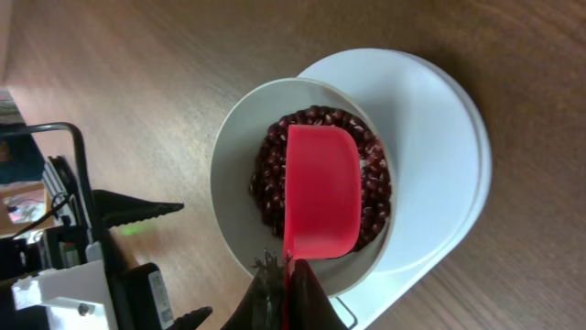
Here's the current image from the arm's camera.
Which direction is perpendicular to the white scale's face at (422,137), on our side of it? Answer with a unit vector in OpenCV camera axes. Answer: x=-0.52, y=0.05, z=-0.86
